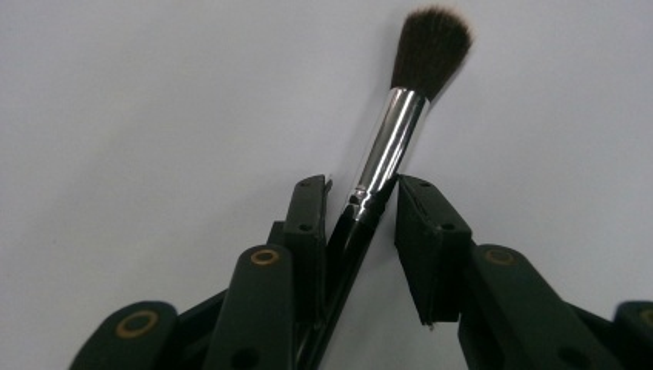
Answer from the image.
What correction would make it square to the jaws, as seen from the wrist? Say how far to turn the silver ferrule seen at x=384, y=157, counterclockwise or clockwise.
Turn it 23° counterclockwise
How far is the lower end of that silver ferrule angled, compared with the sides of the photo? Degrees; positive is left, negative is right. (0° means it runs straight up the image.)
21
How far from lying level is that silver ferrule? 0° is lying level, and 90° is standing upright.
4°
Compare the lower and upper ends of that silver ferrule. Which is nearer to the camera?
The lower end
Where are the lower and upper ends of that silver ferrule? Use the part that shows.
x=360, y=222 and x=410, y=90
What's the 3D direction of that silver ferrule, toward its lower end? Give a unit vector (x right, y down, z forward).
(-0.36, 0.93, -0.09)
